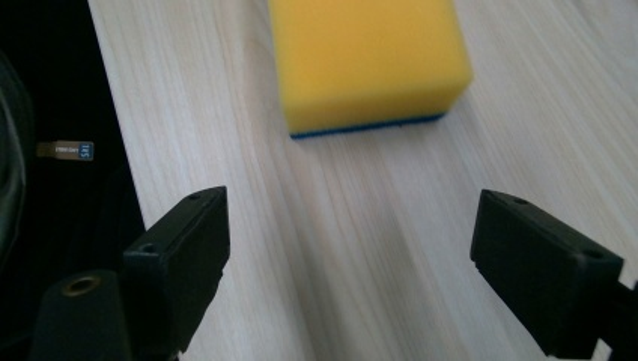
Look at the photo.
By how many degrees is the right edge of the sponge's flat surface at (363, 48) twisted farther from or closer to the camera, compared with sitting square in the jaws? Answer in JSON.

{"direction": "closer", "degrees": 1}

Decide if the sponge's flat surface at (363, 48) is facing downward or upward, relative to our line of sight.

up

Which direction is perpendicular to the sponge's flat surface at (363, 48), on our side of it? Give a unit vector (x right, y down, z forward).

(-0.02, -0.17, -0.98)

